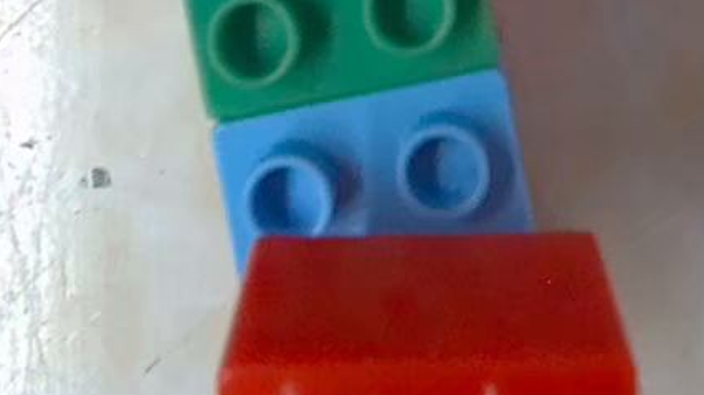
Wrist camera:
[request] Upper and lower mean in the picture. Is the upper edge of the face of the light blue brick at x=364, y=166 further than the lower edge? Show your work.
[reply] Normal (right, down, forward): (-0.09, 0.26, -0.96)
Result: nope
